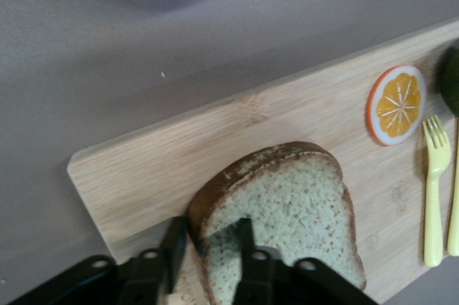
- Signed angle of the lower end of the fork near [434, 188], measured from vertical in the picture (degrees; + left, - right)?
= 3
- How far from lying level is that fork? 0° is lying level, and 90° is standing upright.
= 4 deg
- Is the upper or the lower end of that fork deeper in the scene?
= The lower end
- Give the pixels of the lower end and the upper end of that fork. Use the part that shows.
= [430, 266] and [439, 115]
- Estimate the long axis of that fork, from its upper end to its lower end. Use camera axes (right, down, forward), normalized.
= (0.25, 0.85, 0.46)
